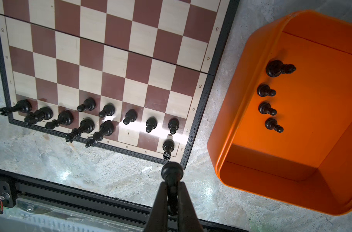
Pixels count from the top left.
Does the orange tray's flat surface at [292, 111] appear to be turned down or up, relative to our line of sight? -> down
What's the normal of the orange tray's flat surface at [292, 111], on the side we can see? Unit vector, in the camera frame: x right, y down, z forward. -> (-0.02, 0.32, -0.95)
